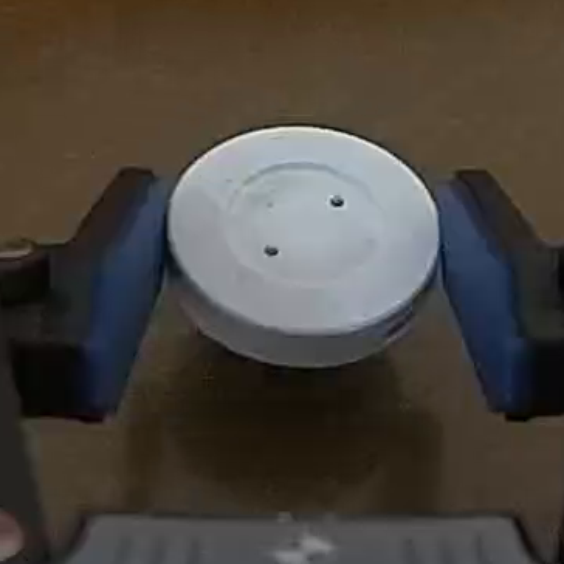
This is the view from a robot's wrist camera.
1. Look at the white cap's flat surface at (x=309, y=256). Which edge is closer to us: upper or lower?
The lower edge.
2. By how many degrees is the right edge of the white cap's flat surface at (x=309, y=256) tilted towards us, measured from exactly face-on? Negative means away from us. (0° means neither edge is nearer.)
-7
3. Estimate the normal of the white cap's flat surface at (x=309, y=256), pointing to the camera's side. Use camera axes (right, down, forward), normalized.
x=0.08, y=-0.60, z=-0.80
